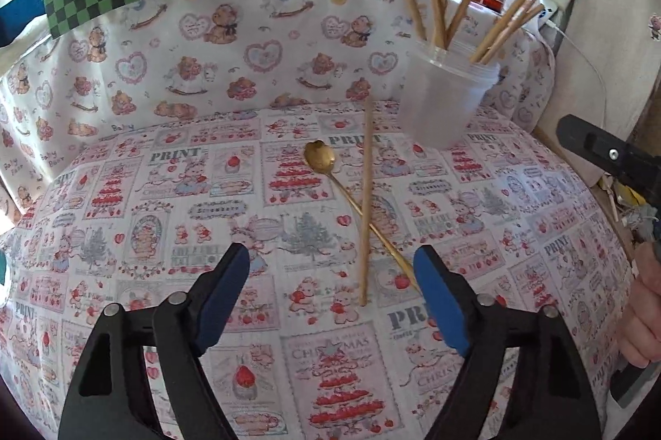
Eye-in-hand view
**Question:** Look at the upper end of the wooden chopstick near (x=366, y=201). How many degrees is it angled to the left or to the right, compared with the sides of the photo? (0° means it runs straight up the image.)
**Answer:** 2 degrees right

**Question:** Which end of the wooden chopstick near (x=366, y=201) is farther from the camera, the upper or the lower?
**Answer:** Upper

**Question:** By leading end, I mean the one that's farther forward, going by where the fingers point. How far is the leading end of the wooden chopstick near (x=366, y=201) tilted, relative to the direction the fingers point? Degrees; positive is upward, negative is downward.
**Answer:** 31

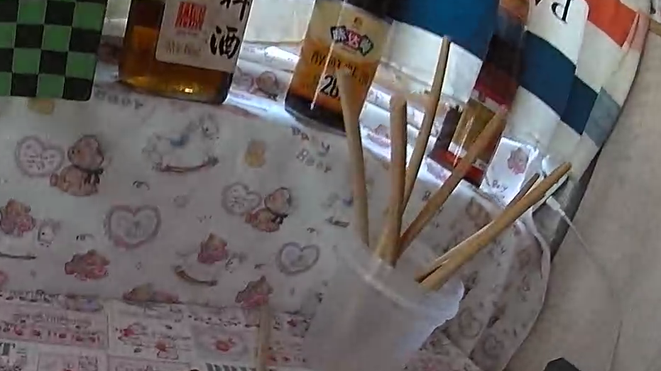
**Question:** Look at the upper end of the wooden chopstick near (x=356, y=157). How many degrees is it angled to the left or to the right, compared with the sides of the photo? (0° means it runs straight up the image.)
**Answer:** 6 degrees left

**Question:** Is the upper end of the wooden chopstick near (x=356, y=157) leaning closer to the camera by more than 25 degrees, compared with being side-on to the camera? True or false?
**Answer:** True

